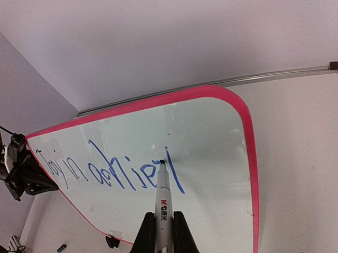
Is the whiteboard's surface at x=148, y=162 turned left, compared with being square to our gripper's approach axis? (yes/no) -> yes
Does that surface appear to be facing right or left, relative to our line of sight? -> left
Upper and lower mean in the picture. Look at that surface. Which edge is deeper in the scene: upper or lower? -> lower
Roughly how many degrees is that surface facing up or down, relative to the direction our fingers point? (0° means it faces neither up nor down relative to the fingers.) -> down by 6°
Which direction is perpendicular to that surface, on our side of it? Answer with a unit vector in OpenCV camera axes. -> x=-0.36, y=0.50, z=-0.79
